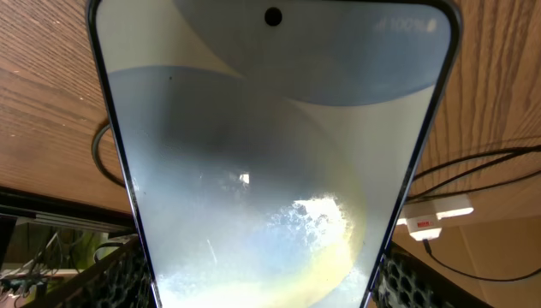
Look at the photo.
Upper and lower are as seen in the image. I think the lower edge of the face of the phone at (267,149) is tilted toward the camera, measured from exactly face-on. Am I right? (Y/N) N
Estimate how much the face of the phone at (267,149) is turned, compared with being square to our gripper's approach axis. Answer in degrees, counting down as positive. 0
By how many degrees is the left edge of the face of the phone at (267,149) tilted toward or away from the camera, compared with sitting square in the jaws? 1° away from the camera.
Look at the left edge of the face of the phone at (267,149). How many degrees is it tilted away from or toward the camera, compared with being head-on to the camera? 1° away from the camera.
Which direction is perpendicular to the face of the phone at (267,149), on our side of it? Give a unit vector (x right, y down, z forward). (-0.01, 0.44, -0.90)
